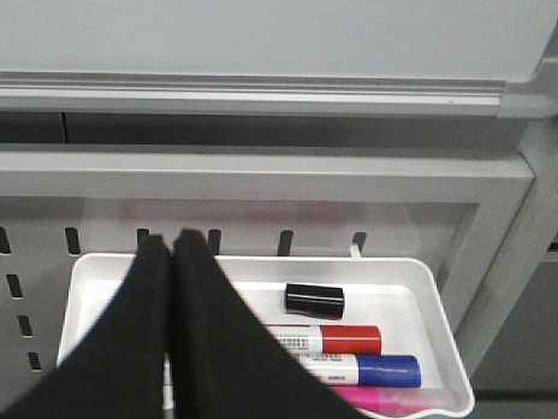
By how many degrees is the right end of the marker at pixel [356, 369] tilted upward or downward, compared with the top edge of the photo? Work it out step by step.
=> Ends: right [420, 372]; left [296, 366]
Result: Down by 3 degrees
